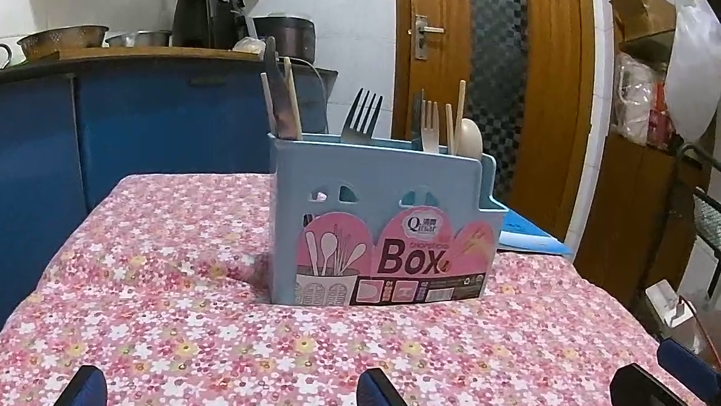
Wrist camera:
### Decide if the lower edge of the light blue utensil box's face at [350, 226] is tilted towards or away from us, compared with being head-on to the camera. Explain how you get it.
Normal (right, down, forward): [0.21, 0.27, -0.94]
Result: Away

